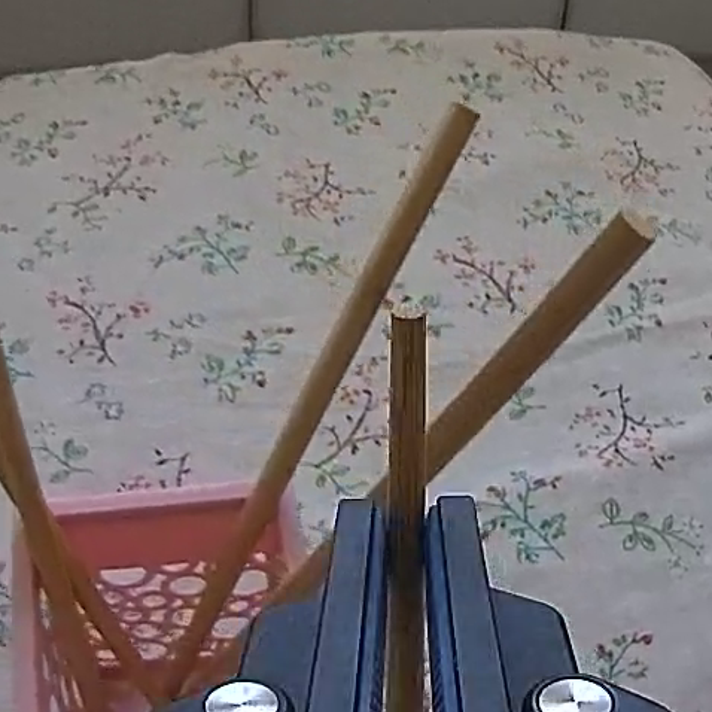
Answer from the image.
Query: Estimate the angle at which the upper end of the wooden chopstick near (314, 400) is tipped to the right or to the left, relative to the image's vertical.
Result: Right by 27 degrees
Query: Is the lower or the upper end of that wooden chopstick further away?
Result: Lower
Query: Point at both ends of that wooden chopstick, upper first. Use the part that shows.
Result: (466, 108) and (165, 693)
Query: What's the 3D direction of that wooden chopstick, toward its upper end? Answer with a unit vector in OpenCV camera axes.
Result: (0.45, -0.87, -0.22)
